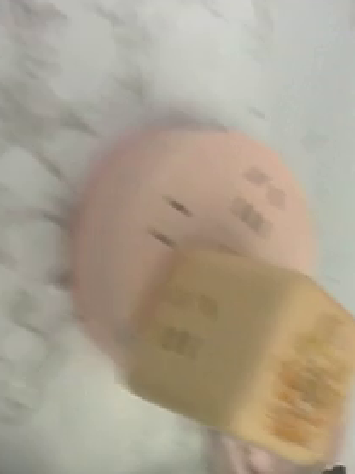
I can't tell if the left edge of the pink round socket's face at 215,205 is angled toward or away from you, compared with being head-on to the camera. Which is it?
toward
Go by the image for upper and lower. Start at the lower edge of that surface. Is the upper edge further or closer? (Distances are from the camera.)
closer
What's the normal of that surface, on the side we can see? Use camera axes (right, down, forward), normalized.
[0.64, 0.13, -0.76]
